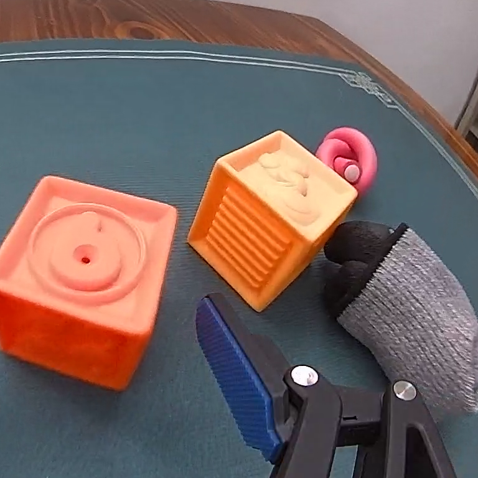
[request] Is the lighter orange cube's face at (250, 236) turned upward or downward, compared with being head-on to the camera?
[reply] downward
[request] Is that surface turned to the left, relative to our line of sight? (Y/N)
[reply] Y
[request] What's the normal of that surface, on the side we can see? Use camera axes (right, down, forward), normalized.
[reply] (-0.60, 0.42, -0.69)
